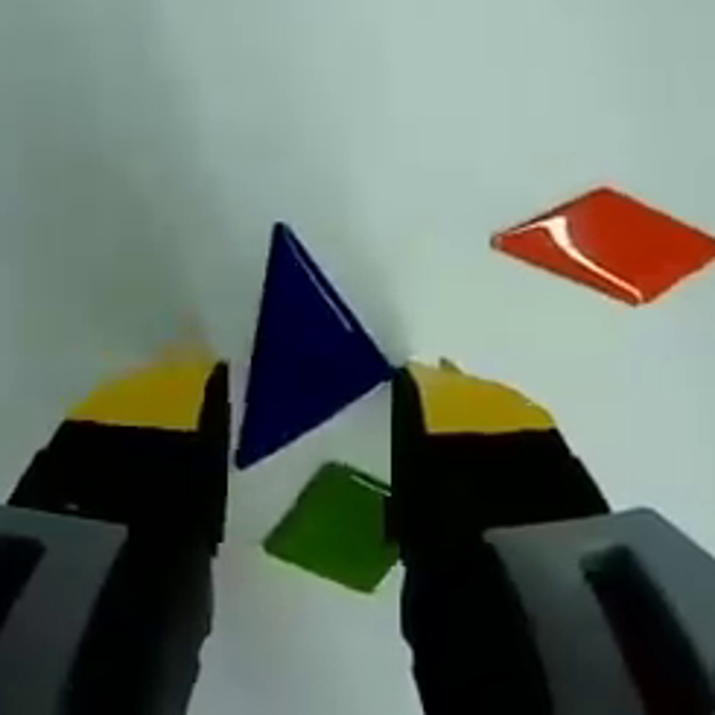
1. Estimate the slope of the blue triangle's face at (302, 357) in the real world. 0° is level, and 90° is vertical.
0°
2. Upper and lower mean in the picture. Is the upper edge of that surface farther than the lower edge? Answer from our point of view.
nope
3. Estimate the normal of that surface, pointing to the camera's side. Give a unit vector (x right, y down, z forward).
(0.08, 0.32, -0.95)
